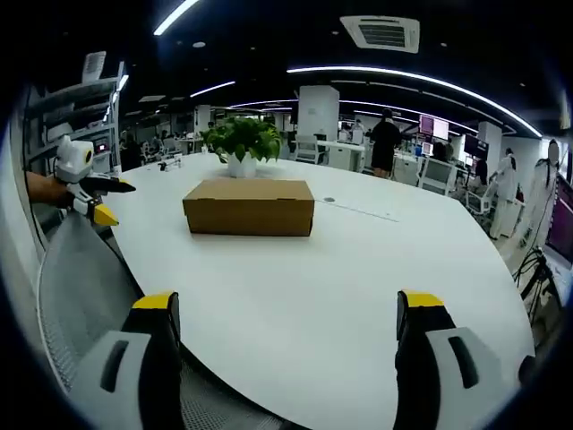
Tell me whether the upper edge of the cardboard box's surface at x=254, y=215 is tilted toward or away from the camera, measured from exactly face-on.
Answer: toward
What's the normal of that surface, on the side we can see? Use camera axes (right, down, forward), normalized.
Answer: x=0.04, y=0.47, z=-0.88
